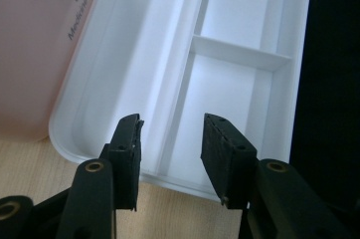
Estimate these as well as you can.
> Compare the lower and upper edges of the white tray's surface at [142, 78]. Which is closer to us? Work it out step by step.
Normal (right, down, forward): x=0.13, y=-0.21, z=-0.97
Result: Lower
